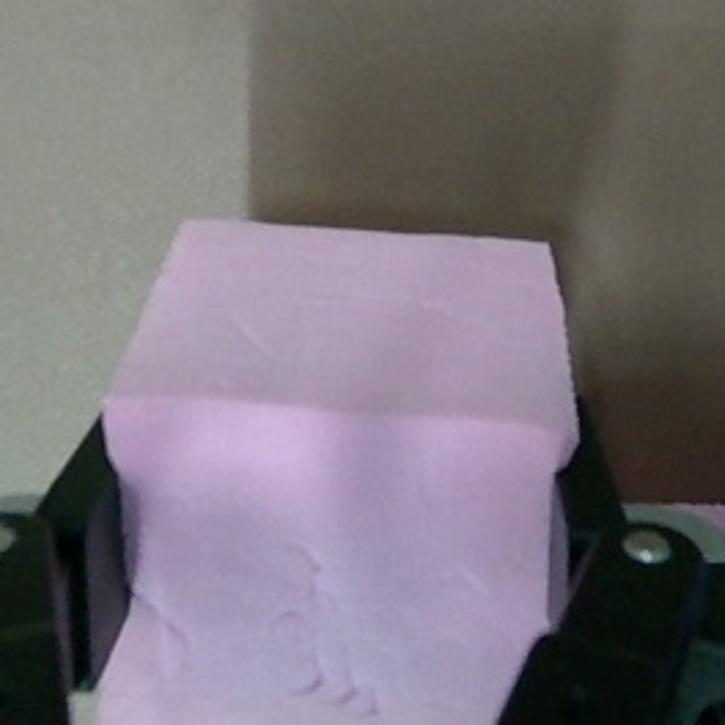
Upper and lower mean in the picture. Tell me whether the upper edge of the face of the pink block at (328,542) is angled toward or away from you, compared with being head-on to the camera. Toward
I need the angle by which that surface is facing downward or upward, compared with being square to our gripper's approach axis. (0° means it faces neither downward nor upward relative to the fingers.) Down by 10 degrees
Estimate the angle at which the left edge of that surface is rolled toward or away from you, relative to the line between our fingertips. Away by 1 degree
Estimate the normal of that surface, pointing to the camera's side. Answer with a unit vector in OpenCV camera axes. x=-0.06, y=0.50, z=-0.87
